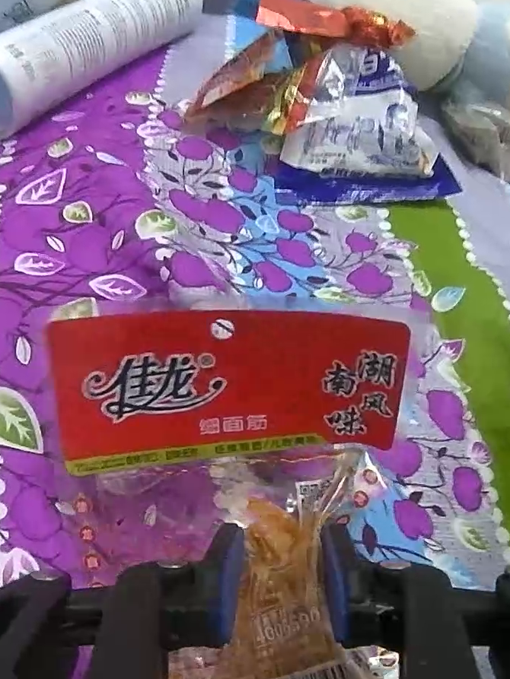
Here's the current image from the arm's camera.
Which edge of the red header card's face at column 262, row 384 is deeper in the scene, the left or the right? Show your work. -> Normal (right, down, forward): (0.22, 0.16, -0.96)
Result: The right edge.
